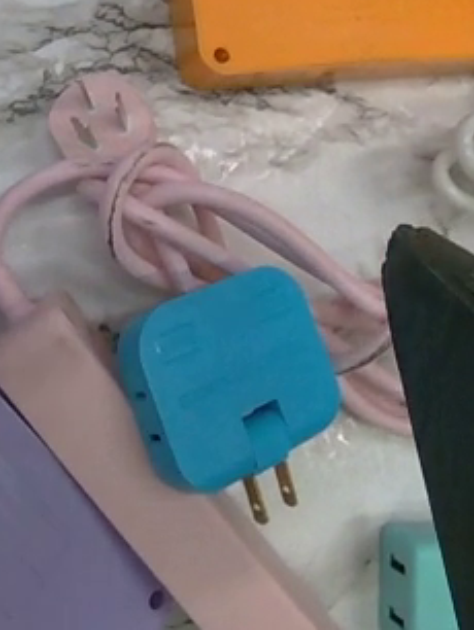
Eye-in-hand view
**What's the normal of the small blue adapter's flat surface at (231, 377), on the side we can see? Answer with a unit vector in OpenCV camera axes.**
(0.54, -0.14, -0.83)

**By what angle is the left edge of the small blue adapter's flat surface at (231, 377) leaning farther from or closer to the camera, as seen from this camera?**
closer by 33 deg

